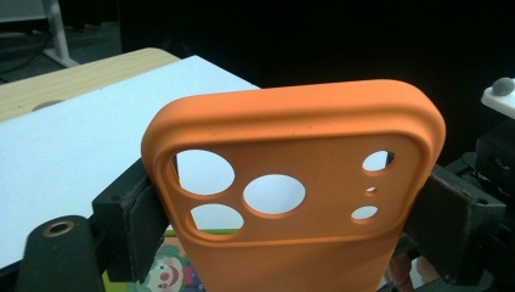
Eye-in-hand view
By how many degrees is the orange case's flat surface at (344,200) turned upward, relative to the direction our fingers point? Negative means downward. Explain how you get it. Normal (right, down, forward): [-0.01, 0.57, -0.82]
Fingers: [0.00, -0.30, 0.95]
Result: -17
